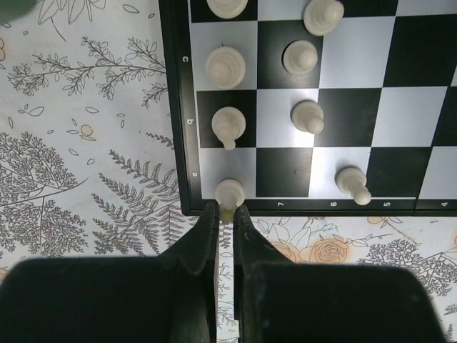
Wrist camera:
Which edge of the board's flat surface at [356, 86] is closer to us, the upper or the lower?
upper
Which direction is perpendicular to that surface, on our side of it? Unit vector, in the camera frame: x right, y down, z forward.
(-0.06, 0.40, -0.91)
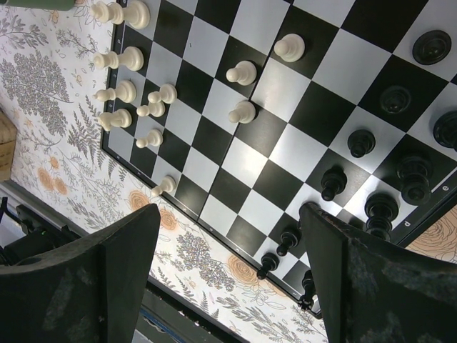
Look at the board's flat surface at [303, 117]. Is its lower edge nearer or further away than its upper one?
further away
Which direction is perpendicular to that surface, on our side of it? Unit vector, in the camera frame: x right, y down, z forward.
(-0.50, 0.36, -0.79)
